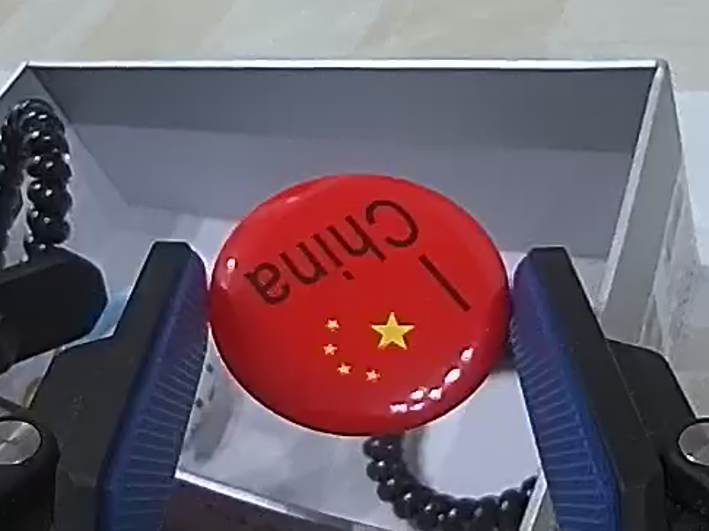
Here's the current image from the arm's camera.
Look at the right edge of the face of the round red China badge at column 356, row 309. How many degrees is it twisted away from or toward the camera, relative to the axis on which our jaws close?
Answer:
Away by 2°
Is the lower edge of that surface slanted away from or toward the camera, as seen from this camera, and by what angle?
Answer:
Toward by 23°
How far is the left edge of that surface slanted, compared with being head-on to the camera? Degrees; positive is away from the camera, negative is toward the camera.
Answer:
-2
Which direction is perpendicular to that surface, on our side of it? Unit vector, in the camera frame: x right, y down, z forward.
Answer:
[0.02, -0.44, -0.90]
